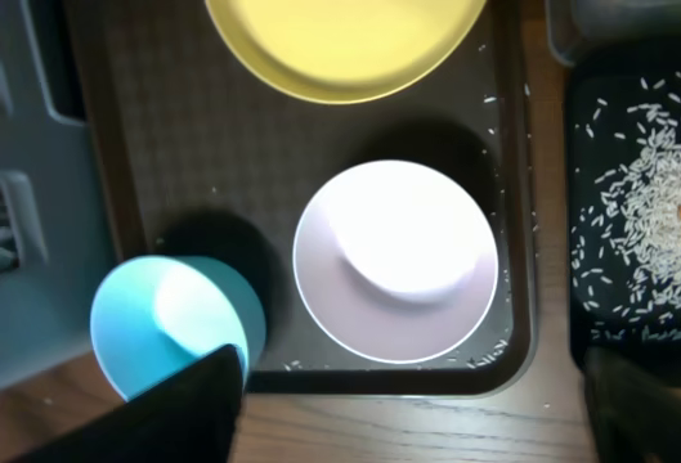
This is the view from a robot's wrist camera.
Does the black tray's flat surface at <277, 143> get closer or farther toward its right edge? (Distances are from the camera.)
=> closer
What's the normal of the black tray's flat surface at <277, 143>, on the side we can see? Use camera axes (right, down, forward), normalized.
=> (-0.33, 0.18, -0.93)
